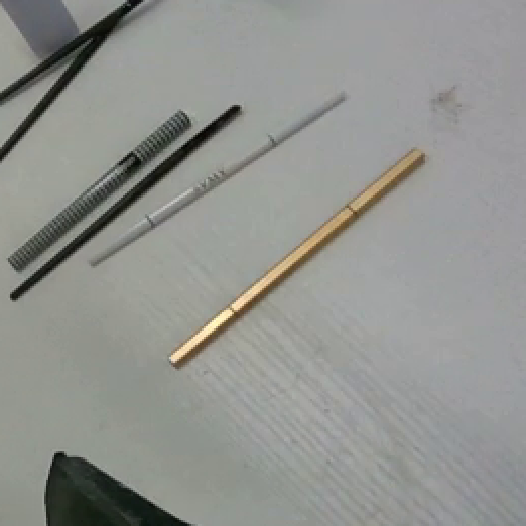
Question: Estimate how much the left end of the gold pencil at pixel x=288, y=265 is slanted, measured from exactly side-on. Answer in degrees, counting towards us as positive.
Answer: 10

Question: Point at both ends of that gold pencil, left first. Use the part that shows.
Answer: x=172, y=363 and x=422, y=152

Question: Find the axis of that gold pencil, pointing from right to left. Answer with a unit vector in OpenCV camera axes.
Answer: x=-0.72, y=0.67, z=-0.15

